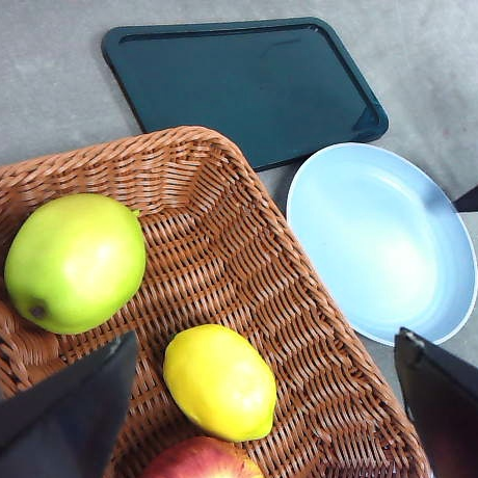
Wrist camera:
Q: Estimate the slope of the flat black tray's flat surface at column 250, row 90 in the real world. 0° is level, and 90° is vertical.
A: 0°.
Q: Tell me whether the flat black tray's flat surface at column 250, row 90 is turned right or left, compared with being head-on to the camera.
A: Right.
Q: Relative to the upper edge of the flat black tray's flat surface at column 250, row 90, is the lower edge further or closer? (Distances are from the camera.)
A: Closer.
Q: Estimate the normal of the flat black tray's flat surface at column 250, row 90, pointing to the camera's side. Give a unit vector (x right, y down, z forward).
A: [0.34, -0.42, -0.84]
